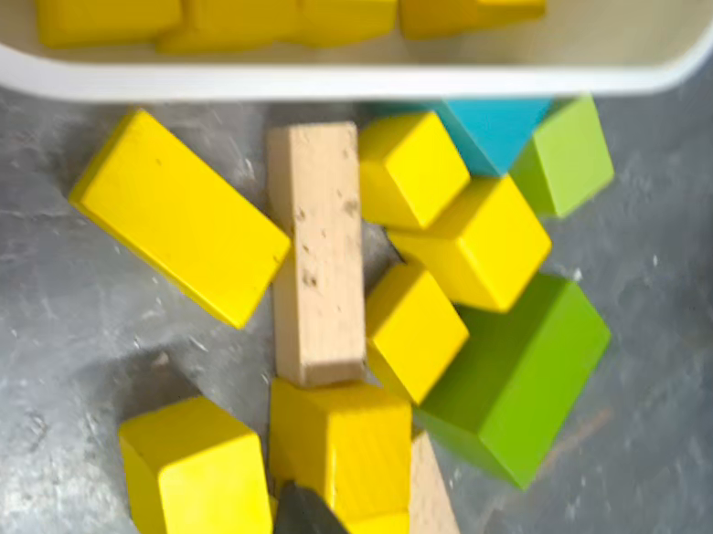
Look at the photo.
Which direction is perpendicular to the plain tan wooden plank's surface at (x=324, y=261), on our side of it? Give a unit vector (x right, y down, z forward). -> x=0.64, y=0.12, z=-0.76
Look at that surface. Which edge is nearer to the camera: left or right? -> the left edge
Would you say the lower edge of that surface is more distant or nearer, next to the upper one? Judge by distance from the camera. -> more distant
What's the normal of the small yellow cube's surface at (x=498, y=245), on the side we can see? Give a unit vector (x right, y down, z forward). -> x=0.65, y=0.12, z=-0.75
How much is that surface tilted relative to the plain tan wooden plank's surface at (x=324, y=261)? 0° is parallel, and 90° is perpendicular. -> 1 degree
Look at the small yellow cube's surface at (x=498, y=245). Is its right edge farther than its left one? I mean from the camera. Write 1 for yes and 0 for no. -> 1
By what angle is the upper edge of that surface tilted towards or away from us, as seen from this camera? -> towards us by 7 degrees
